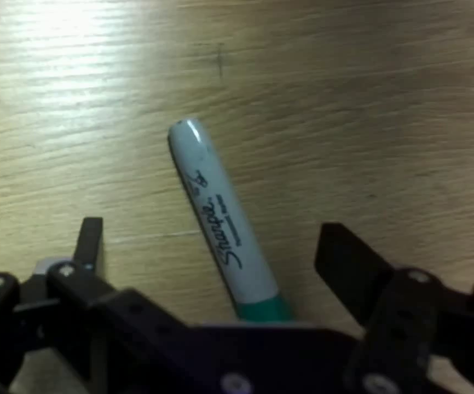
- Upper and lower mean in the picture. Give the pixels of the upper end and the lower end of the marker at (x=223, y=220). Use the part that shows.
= (x=179, y=121) and (x=269, y=327)
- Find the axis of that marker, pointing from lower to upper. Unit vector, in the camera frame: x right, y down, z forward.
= [-0.39, -0.92, -0.07]
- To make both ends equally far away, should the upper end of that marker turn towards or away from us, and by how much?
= Turn it 7° away from us.
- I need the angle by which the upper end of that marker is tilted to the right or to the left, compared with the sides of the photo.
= 24° left.
